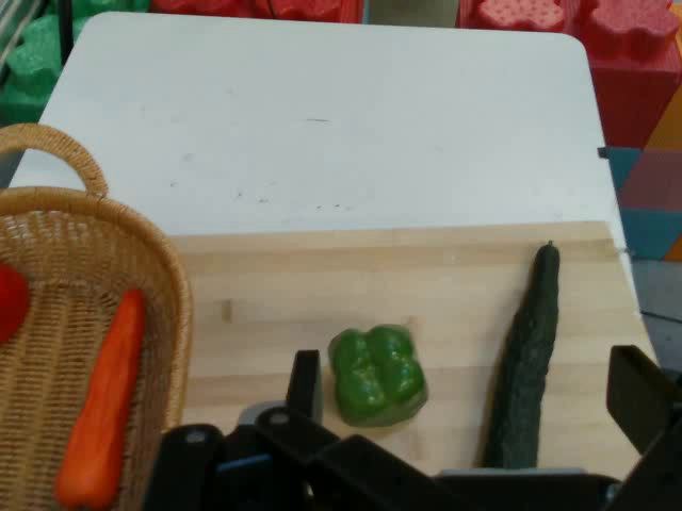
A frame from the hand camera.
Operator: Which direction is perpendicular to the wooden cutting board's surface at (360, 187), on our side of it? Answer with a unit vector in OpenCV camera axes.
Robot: (0.00, -0.59, -0.81)
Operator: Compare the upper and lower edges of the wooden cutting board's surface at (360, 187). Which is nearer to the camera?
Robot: lower
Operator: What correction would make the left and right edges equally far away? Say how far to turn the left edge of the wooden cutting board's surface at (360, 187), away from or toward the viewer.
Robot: turn it 1° away from the viewer
